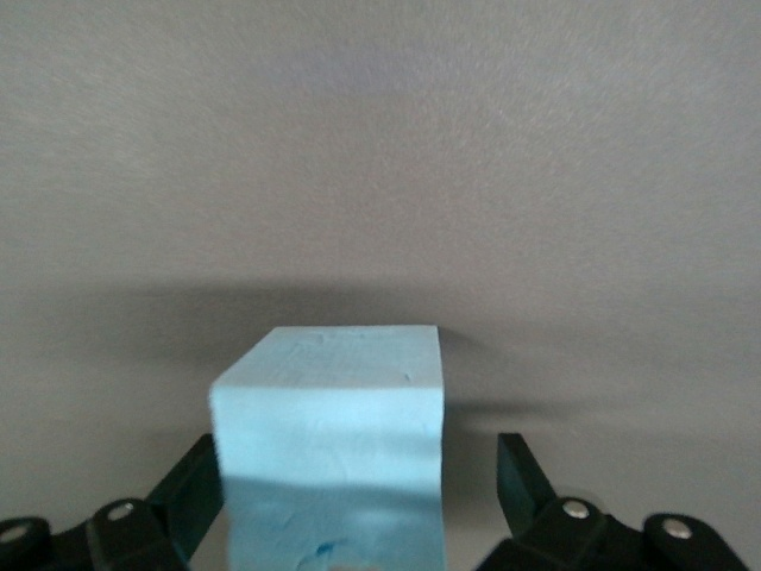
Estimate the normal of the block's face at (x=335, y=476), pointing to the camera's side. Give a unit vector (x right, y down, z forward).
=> [-0.06, 0.17, -0.98]
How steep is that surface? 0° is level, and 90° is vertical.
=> 1°
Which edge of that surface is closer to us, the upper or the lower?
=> Upper
